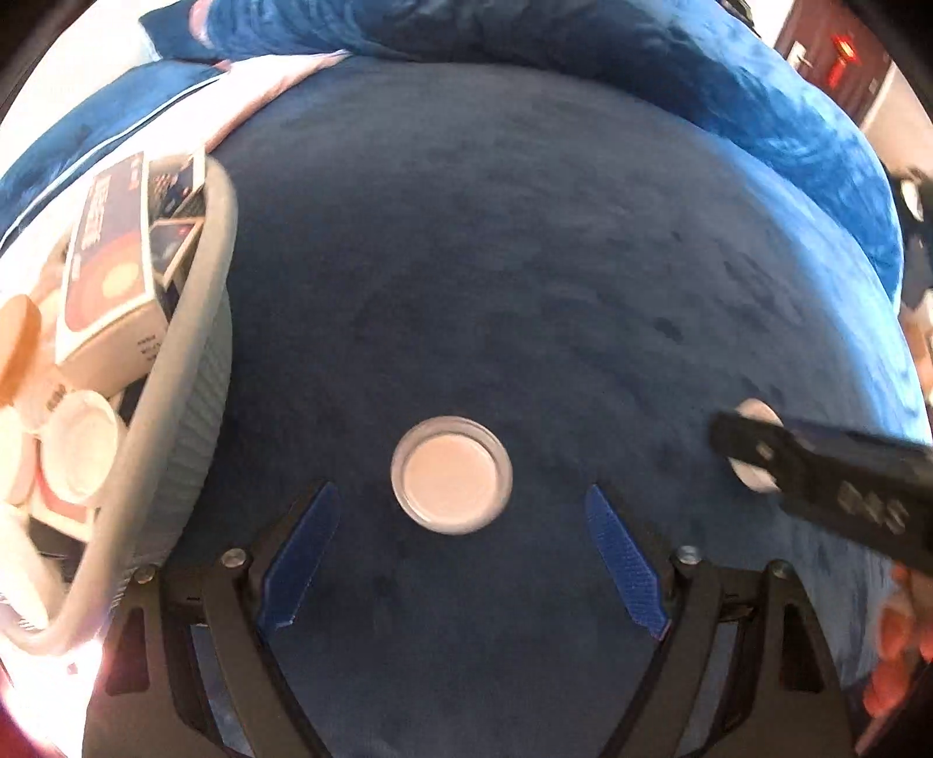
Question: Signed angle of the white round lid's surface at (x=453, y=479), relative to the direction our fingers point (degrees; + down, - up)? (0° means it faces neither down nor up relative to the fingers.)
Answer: -39

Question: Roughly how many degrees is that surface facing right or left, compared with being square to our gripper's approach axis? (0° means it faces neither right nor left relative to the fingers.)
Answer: 5° right

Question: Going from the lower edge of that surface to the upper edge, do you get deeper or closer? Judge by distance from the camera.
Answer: deeper

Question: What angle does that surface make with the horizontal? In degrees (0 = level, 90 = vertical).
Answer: 2°

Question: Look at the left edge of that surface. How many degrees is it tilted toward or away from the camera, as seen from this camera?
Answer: 3° toward

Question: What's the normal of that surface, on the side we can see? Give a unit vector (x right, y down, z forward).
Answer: [0.08, -0.42, -0.90]

